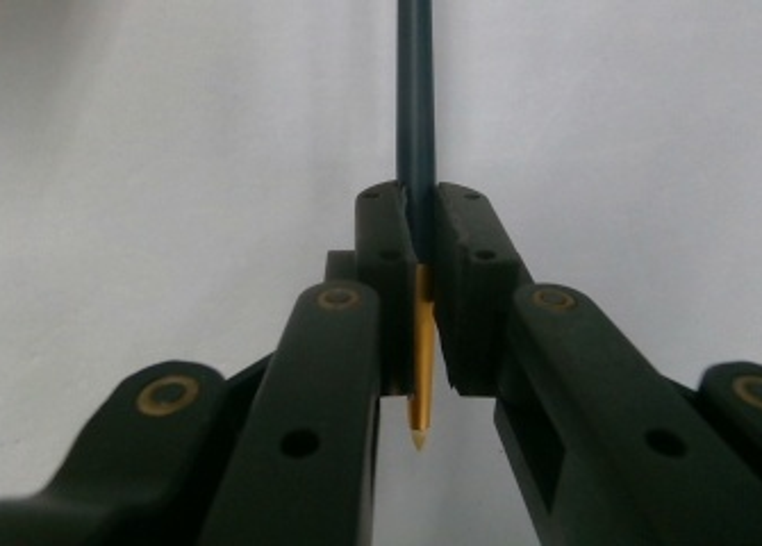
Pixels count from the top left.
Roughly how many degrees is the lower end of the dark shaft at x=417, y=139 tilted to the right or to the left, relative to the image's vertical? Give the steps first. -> Ends: lower x=421, y=263; upper x=412, y=0
Result: 2 degrees right
